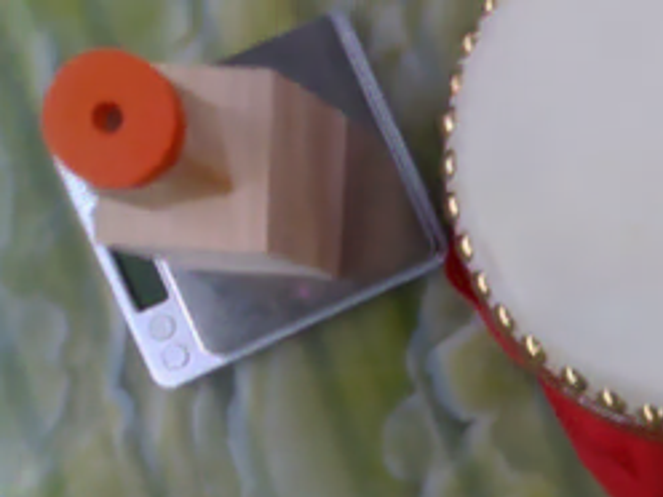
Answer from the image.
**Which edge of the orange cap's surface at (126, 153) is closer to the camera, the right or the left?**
right

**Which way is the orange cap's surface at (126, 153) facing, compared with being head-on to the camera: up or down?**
up

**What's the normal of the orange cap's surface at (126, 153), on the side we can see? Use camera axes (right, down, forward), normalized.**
[-0.36, -0.13, -0.93]

